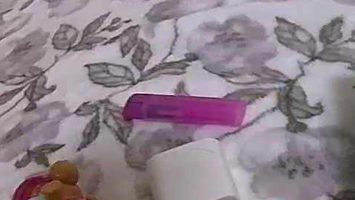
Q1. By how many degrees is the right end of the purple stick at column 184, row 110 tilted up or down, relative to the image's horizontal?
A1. 5° down

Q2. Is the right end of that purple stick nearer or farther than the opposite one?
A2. nearer

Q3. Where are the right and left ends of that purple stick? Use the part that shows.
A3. column 245, row 116 and column 122, row 105

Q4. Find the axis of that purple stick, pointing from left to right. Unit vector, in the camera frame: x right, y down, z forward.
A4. x=0.92, y=0.09, z=-0.39

